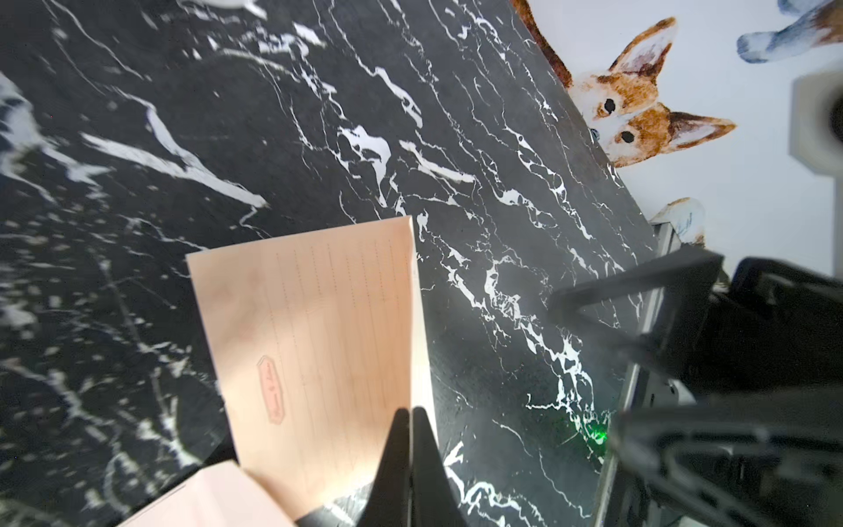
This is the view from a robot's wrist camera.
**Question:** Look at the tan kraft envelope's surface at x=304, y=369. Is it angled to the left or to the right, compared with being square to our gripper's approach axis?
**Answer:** To the right.

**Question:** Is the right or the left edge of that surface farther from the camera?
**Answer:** The right edge.

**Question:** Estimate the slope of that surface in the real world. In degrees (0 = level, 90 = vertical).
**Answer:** 1°.

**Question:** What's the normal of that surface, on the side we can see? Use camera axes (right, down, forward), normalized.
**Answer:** x=0.50, y=-0.12, z=-0.86

